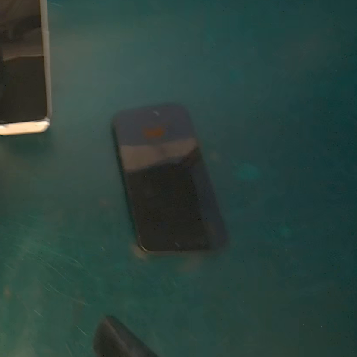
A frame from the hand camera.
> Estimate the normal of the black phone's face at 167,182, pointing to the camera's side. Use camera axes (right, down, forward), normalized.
[0.27, -0.37, -0.89]
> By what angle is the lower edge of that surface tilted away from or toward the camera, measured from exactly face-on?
toward by 22°
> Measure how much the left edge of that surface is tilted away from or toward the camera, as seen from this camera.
toward by 16°
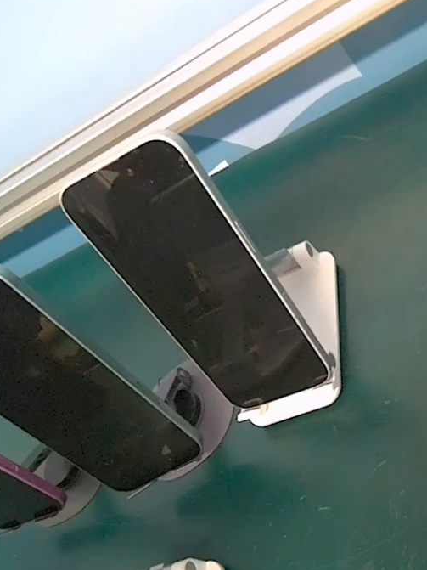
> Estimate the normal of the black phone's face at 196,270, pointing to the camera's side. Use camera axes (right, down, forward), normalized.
[-0.25, 0.56, -0.79]
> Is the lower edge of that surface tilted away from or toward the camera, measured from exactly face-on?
away
